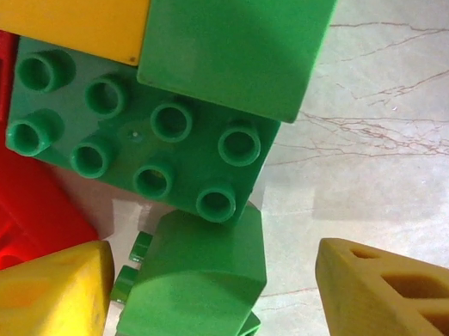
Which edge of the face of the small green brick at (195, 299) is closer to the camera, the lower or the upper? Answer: Upper.
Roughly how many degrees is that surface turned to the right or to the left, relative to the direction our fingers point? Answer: Left by 5 deg.
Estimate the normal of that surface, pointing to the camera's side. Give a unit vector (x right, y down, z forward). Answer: (-0.04, 0.50, -0.87)
